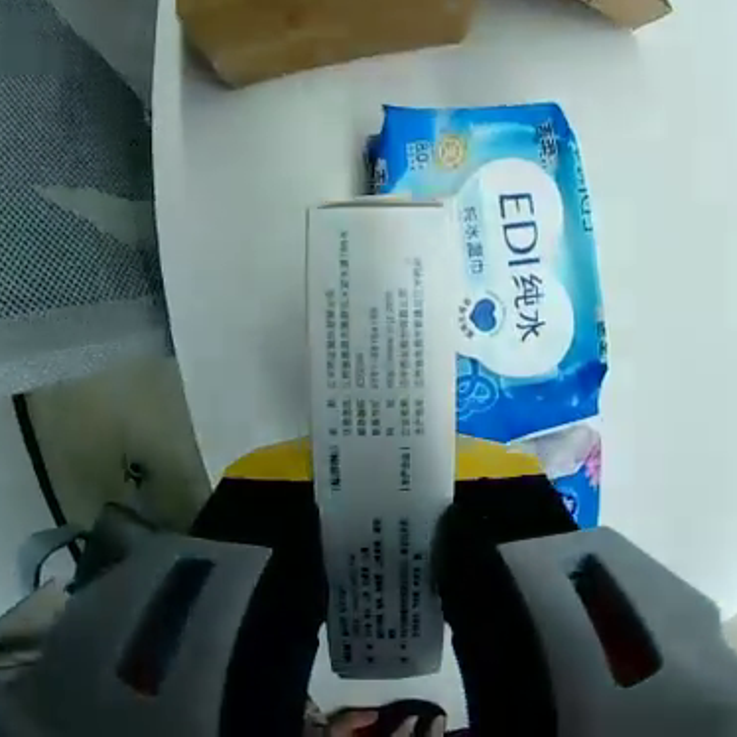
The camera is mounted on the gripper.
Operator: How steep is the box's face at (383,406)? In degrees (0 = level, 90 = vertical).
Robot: 5 degrees
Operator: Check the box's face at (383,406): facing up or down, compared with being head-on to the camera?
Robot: down
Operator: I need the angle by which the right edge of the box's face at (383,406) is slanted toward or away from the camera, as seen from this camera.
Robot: 1 degree toward
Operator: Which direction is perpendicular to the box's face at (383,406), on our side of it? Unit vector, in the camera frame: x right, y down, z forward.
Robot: [-0.05, 0.14, -0.99]
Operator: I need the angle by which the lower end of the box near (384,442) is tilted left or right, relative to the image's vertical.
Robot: 0 degrees
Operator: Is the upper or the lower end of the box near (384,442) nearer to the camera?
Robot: upper
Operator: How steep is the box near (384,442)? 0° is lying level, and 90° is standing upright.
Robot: 5 degrees
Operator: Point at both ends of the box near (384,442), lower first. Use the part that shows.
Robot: (383,677) and (385,199)
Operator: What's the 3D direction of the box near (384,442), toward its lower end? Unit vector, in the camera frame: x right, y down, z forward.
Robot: [0.00, 0.99, 0.14]
